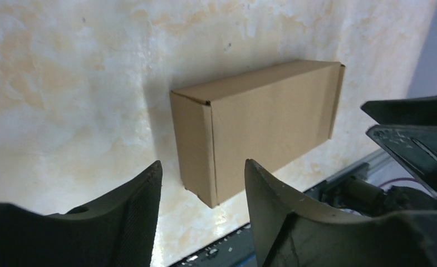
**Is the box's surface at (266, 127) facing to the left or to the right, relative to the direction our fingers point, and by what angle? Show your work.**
Normal (right, down, forward): x=0.63, y=0.30, z=-0.72
Fingers: x=-0.03, y=-0.76, z=0.65
Result: right by 40°

